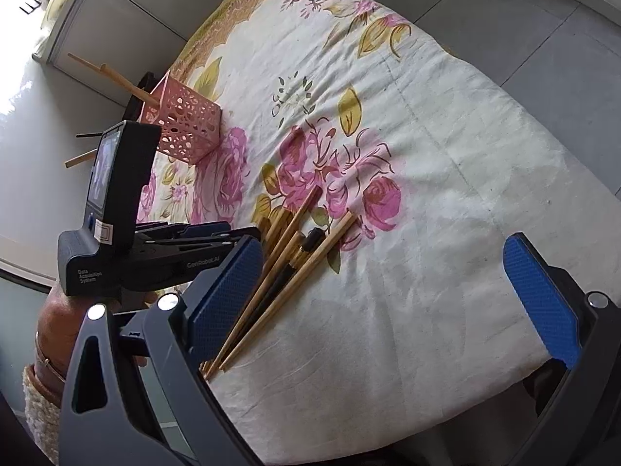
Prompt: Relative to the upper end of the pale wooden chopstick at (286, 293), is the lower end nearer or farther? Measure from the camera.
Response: Farther

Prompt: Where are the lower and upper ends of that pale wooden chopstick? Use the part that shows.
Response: (220, 369) and (353, 213)

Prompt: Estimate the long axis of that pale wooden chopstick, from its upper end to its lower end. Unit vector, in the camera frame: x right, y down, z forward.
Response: x=-0.59, y=0.72, z=0.37

